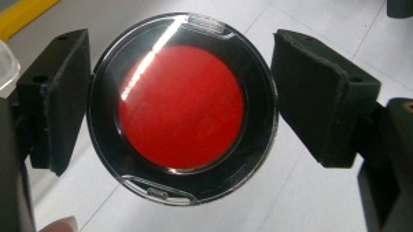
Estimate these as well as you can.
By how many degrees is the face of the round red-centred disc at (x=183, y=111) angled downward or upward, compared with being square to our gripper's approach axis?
Up by 29 degrees
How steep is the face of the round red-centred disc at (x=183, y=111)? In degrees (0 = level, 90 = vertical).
17 degrees
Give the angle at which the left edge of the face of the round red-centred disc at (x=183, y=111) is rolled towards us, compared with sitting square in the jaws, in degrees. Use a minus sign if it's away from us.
1
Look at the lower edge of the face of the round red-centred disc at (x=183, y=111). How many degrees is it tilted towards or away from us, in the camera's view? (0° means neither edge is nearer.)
Towards by 5 degrees
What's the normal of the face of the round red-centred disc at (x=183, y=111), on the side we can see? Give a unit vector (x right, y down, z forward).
x=0.16, y=-0.08, z=-0.98
